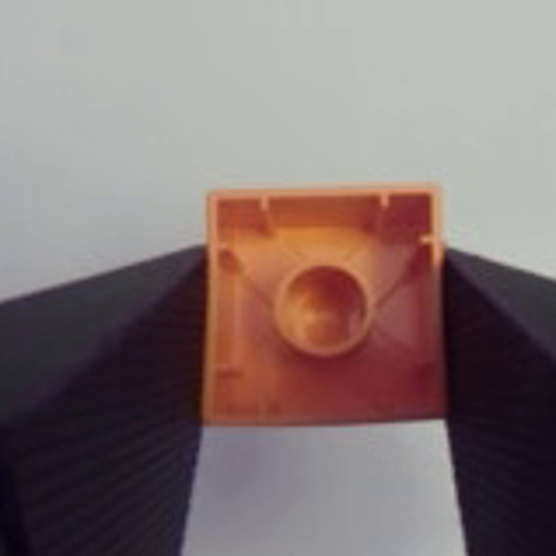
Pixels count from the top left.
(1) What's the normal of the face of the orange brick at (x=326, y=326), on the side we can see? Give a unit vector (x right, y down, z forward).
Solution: (-0.07, -0.08, -0.99)
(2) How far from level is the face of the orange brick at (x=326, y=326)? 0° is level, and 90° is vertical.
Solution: 9°
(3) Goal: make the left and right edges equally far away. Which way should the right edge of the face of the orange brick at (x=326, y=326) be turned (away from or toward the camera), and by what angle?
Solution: turn it 1° away from the camera
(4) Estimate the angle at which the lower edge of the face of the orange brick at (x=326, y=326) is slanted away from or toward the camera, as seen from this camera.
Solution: 1° toward
